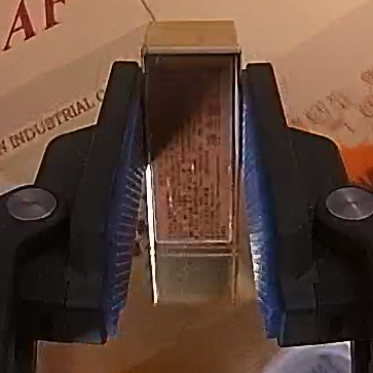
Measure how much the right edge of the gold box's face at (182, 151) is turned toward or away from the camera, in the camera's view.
toward the camera by 3 deg
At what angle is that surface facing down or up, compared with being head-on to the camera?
down by 19 deg
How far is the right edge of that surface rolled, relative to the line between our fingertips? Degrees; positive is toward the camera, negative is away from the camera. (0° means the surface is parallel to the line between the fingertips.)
2
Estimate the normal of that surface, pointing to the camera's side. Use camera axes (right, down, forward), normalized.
x=-0.04, y=0.38, z=-0.92
